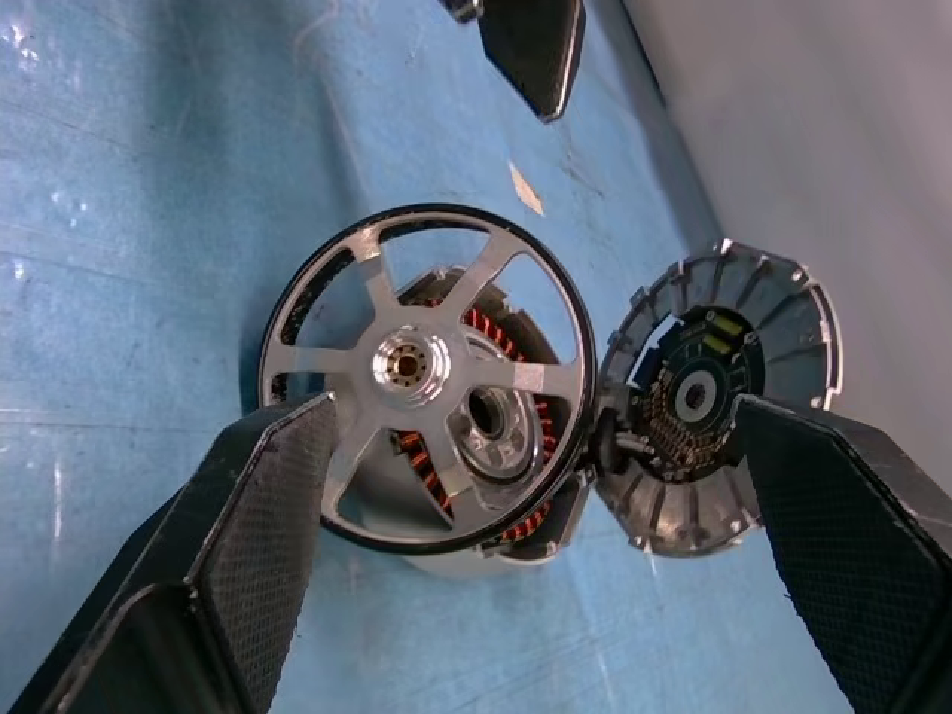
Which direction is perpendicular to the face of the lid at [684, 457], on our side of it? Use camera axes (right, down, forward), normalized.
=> (-0.90, -0.20, -0.38)
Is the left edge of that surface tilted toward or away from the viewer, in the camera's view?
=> Away from the viewer
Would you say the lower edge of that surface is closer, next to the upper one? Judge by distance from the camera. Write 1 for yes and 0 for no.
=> 1
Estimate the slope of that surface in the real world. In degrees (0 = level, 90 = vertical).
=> 68°
